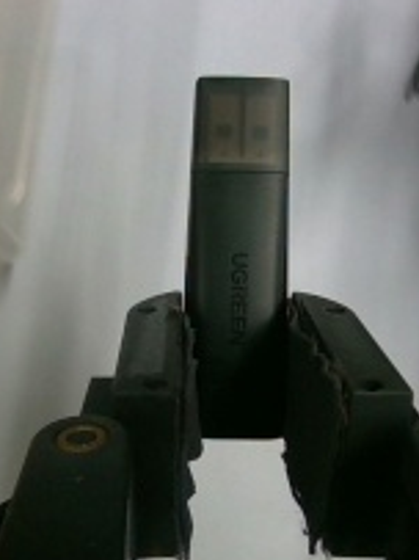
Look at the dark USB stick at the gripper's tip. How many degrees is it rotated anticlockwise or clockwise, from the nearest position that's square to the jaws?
0 deg
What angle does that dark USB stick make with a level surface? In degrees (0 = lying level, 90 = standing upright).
13 deg
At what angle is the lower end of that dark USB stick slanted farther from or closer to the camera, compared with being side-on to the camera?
1 deg closer
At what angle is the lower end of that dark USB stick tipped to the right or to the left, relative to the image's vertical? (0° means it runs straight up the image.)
0 deg
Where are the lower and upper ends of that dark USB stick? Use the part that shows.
[240, 437] and [241, 77]
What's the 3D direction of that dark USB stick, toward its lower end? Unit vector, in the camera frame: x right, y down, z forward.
x=0.00, y=1.00, z=0.01
